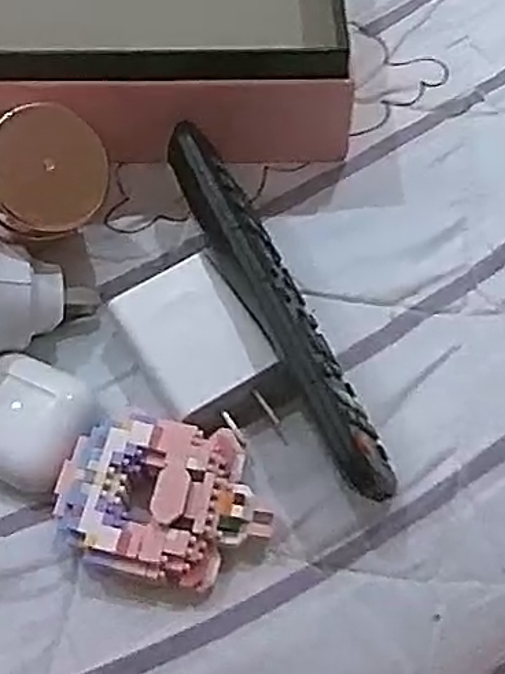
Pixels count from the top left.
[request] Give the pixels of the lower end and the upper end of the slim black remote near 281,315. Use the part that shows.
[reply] 388,500 and 176,126
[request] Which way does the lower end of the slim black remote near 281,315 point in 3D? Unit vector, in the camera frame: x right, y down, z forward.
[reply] (0.44, 0.83, -0.34)
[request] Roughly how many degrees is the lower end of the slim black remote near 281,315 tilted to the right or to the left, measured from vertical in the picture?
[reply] Right by 30 degrees
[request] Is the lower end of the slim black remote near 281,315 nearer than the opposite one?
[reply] Yep
